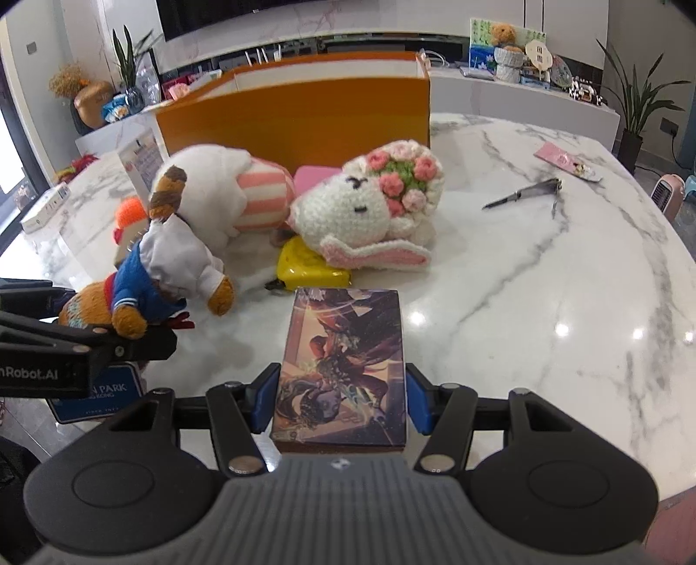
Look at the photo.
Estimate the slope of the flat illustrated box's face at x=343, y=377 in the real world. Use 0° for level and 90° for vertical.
4 deg.

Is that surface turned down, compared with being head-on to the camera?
No.

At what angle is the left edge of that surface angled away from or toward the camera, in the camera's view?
3 deg away from the camera.

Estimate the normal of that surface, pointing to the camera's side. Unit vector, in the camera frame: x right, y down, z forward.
(-0.03, -0.73, -0.69)

